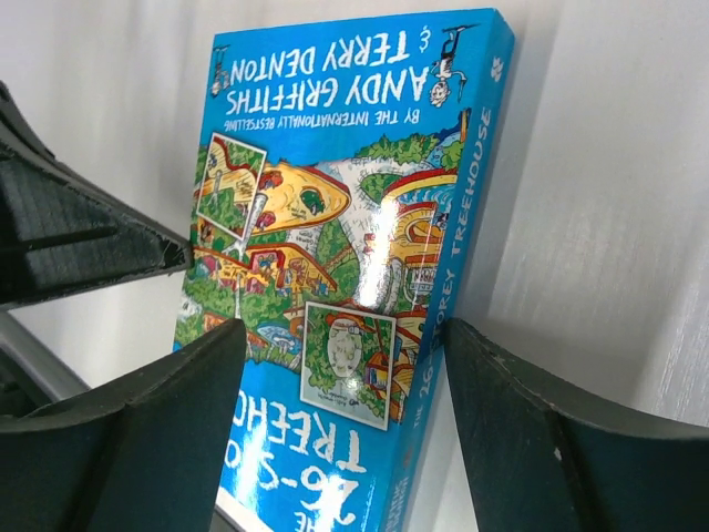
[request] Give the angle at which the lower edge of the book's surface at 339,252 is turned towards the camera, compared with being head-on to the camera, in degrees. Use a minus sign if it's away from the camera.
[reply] 2
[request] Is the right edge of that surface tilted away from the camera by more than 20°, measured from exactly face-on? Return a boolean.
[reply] False
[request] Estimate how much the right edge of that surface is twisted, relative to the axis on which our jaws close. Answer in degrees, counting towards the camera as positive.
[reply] 35
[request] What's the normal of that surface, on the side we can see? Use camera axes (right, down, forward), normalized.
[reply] [-0.56, 0.00, -0.83]
